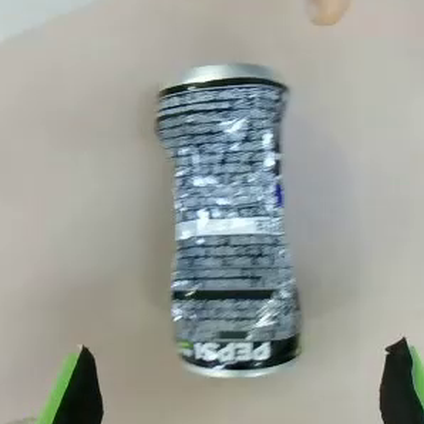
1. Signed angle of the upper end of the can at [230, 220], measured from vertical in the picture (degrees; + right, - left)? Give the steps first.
Ends: upper [222, 64]; lower [238, 377]
Result: -3
